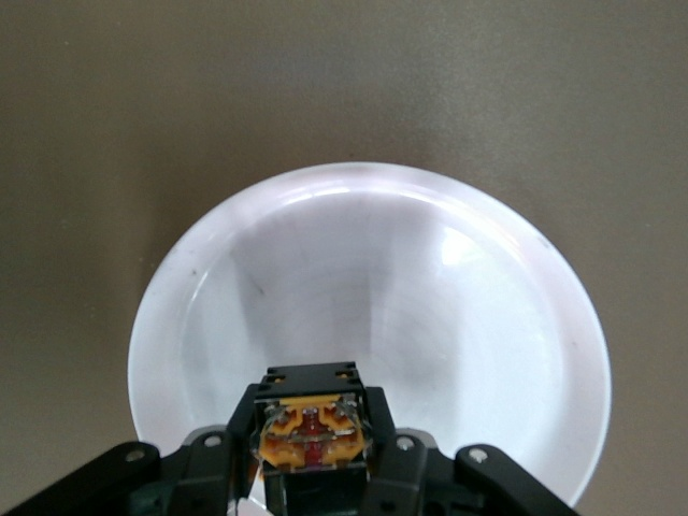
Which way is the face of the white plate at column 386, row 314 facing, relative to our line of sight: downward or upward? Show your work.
Normal (right, down, forward): x=-0.10, y=0.25, z=-0.96
Result: down
